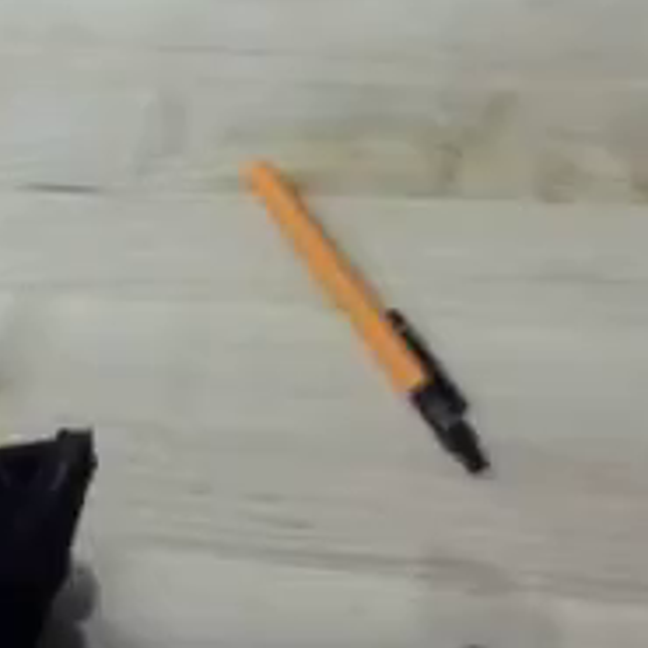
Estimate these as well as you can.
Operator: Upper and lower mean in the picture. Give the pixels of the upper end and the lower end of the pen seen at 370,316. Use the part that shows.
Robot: 252,163 and 488,468
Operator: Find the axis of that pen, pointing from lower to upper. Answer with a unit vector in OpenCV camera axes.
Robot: x=-0.52, y=-0.70, z=0.49
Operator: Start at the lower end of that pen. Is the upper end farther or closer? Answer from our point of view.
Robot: Farther
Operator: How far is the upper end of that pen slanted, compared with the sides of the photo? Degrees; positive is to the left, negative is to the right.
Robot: 38
